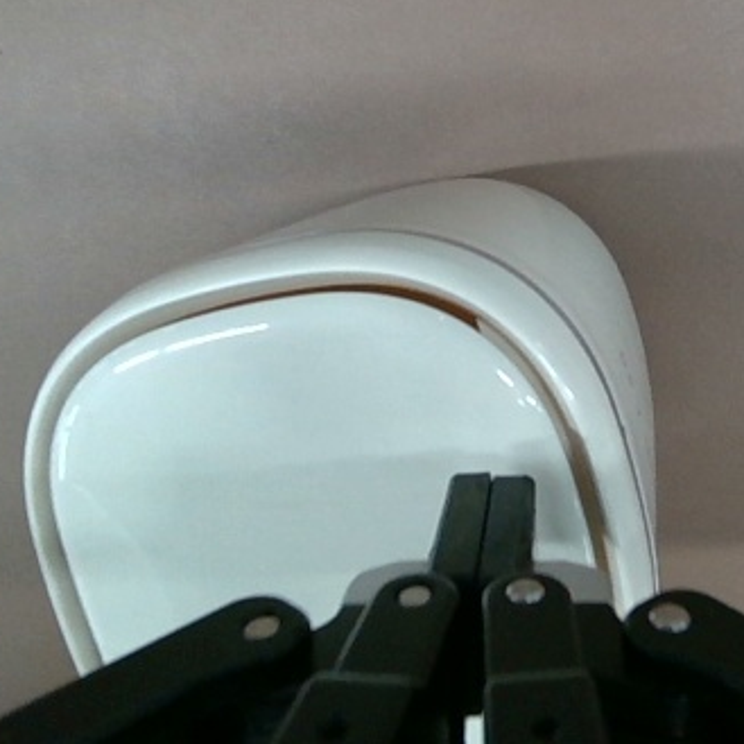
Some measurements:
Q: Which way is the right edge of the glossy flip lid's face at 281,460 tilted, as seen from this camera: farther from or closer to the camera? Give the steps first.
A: Normal (right, down, forward): x=-0.33, y=0.34, z=-0.88
Result: Closer to the camera.
